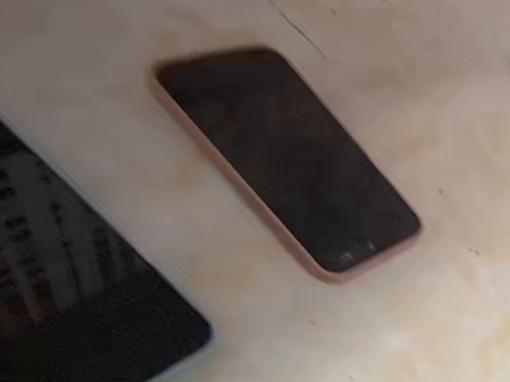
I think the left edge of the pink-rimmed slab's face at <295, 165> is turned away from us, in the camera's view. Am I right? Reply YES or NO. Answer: NO
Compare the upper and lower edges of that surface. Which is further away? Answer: The upper edge
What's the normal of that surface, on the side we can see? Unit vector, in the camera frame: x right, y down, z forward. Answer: (0.10, -0.55, -0.83)
